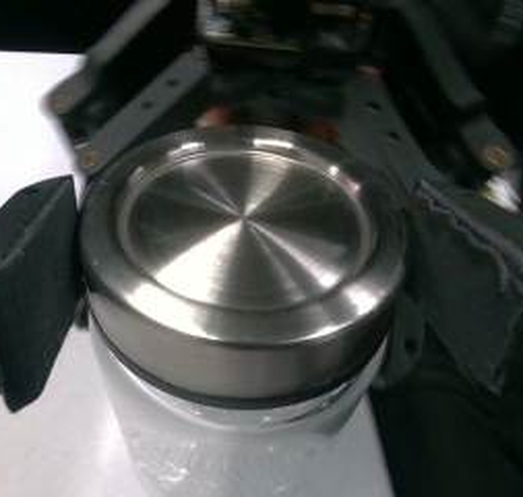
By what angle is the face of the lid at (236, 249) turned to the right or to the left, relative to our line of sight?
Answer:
3° to the right
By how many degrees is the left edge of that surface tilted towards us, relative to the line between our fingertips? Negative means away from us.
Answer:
0
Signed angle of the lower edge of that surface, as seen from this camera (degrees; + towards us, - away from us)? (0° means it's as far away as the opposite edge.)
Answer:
38
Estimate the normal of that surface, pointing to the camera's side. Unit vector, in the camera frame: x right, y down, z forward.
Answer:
(0.08, -0.62, -0.78)
